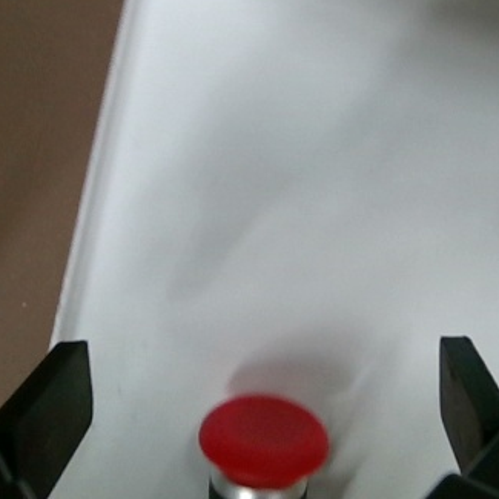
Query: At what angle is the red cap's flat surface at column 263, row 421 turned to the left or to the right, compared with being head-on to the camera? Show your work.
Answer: Normal (right, down, forward): (0.13, -0.67, -0.73)
Result: 9° right
